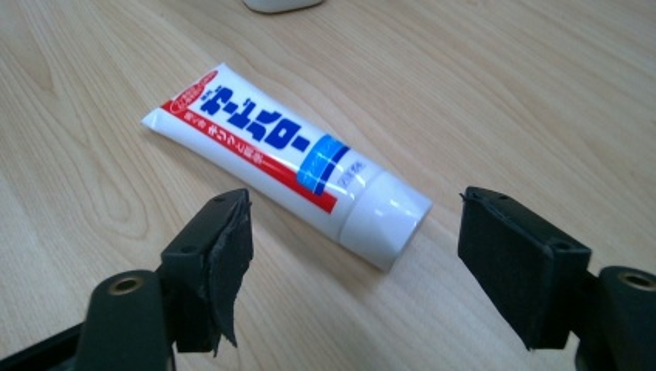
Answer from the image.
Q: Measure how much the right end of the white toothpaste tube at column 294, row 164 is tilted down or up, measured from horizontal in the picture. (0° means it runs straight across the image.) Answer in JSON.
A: {"direction": "down", "degrees": 33}
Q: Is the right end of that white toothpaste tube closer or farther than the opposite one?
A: closer
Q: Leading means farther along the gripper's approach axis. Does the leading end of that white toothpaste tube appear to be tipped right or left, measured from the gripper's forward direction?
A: left
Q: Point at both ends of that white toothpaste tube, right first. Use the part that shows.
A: column 410, row 239 and column 166, row 81
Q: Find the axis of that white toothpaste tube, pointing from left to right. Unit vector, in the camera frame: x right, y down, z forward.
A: x=0.78, y=0.51, z=-0.37
